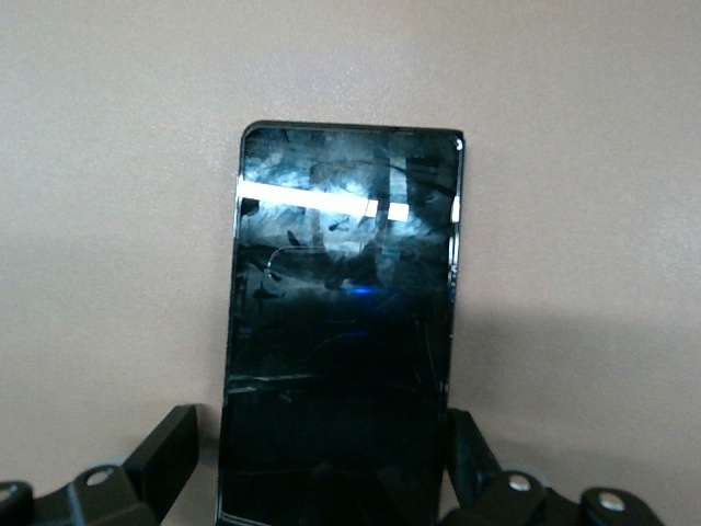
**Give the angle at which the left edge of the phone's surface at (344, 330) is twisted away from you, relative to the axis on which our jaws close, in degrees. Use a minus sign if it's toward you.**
4

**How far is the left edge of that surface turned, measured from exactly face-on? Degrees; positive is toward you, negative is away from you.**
-5

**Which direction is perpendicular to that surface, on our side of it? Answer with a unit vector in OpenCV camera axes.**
(-0.07, 0.00, -1.00)

